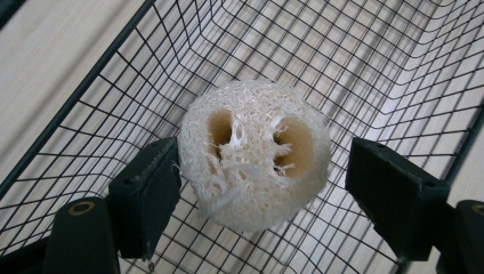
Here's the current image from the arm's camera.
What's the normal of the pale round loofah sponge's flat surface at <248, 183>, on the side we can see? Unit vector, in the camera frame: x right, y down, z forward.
(0.16, -0.24, -0.96)
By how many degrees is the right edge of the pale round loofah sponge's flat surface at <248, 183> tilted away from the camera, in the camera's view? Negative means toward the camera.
10
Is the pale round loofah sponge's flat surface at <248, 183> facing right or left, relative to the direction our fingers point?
right
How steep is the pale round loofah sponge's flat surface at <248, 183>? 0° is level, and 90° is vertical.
10 degrees
